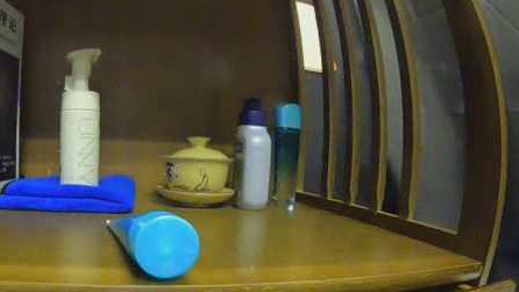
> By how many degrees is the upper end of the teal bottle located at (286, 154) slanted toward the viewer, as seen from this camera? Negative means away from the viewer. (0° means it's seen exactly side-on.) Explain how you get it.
Ends: upper (286, 102); lower (282, 206)
Axis, lower to upper (right, down, forward): x=0.03, y=-1.00, z=-0.01
Result: 2
